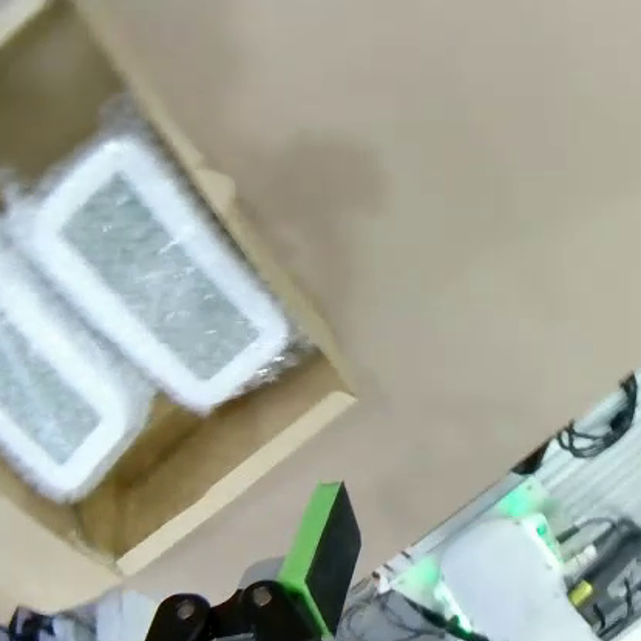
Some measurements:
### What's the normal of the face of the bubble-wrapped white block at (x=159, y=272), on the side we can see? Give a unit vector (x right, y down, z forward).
x=0.18, y=0.43, z=-0.88

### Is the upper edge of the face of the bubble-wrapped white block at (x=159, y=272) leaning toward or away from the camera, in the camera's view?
toward

